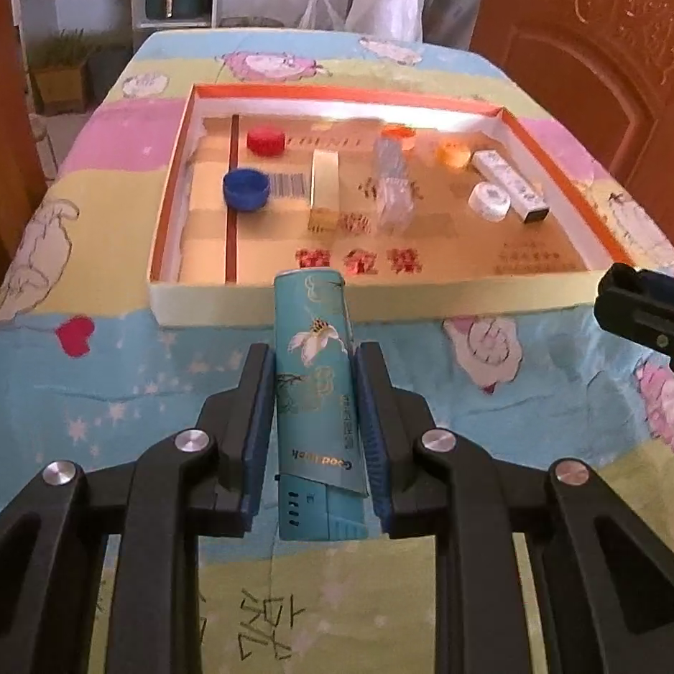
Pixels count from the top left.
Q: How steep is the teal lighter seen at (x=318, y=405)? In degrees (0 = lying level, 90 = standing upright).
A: 8°
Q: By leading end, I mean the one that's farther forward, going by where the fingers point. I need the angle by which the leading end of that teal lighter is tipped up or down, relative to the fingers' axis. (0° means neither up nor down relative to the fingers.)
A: up by 36°
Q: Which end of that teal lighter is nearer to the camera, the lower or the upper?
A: lower
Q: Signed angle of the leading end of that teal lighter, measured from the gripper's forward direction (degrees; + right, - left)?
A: -4
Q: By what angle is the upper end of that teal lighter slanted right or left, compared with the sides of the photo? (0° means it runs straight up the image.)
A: left by 4°
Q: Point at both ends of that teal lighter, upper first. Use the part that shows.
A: (x=309, y=268) and (x=328, y=541)
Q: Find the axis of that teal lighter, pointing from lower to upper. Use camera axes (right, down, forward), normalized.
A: x=-0.09, y=-0.90, z=0.43
